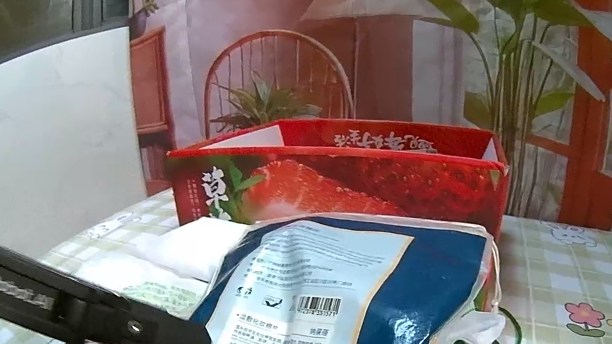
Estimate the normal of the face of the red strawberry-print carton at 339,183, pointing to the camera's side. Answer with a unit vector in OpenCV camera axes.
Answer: [-0.43, 0.20, -0.88]
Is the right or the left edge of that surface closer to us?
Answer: Right.
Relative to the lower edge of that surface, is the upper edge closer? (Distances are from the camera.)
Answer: Yes.
